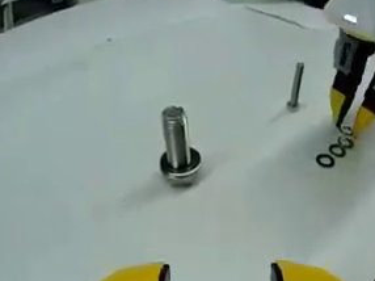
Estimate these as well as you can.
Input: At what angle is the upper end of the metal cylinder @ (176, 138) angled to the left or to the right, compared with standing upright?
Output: To the left by 1°.
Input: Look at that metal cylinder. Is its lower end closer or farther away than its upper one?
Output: Farther away.
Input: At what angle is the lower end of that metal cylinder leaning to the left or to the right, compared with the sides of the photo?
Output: To the right by 7°.
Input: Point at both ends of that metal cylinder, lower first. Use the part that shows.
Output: (180, 169) and (172, 106)
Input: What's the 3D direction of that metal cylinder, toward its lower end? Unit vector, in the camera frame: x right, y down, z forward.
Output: x=0.07, y=0.80, z=0.59
